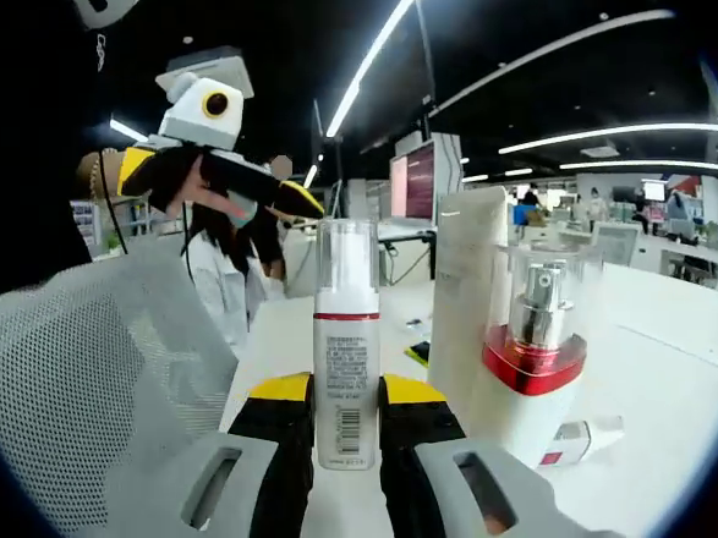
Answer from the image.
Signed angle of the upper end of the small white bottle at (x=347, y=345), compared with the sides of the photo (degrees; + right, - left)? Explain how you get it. Ends: upper (x=351, y=219); lower (x=344, y=469)
Result: 2
